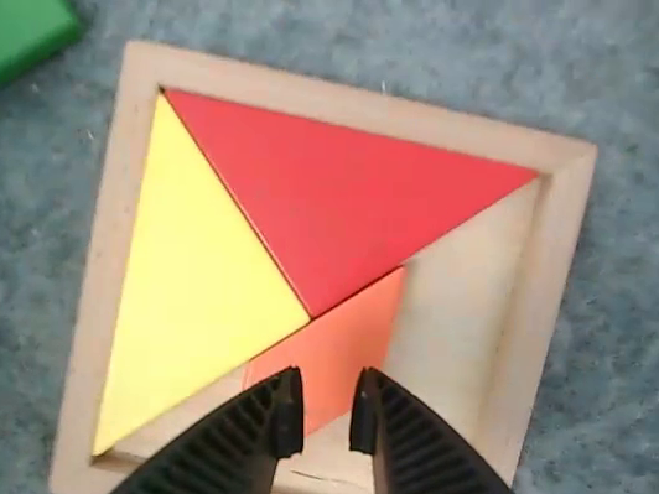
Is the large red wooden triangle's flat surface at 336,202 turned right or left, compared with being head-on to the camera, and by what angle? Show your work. Normal (right, down, forward): [0.01, -0.01, -1.00]
Result: Right by 1°.
